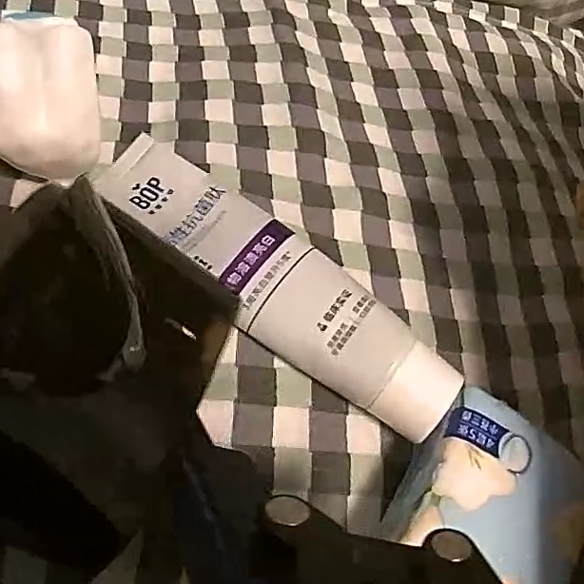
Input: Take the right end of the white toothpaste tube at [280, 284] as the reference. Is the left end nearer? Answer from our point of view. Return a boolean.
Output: false
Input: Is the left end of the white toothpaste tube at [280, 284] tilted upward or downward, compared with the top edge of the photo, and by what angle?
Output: 40 deg upward
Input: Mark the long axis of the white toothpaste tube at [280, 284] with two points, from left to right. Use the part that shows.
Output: [112, 152] and [437, 423]
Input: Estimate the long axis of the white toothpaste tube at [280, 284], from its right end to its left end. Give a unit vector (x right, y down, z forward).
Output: [-0.74, -0.59, 0.33]
